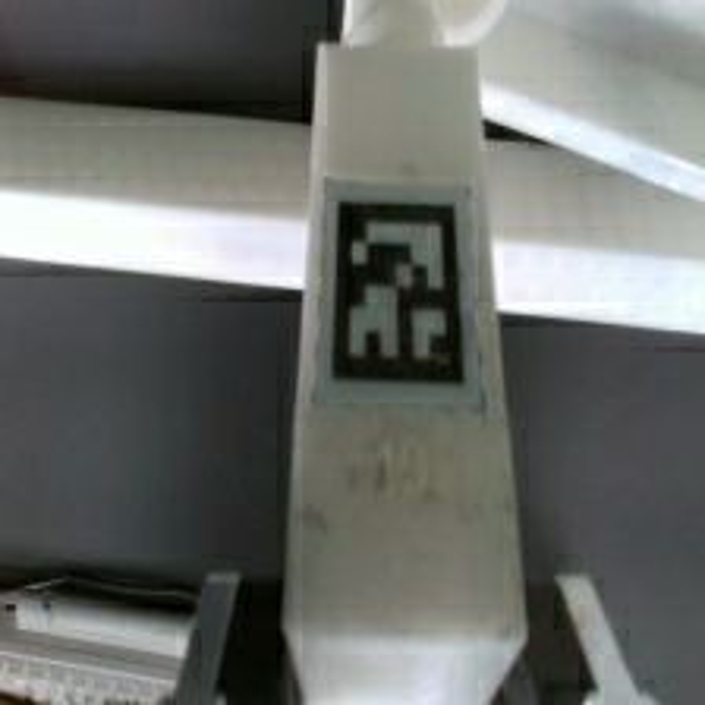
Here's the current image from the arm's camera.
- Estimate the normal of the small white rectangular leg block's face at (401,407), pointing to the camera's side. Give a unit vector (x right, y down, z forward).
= x=0.02, y=-0.48, z=-0.88
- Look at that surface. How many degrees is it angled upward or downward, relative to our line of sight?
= 25° up
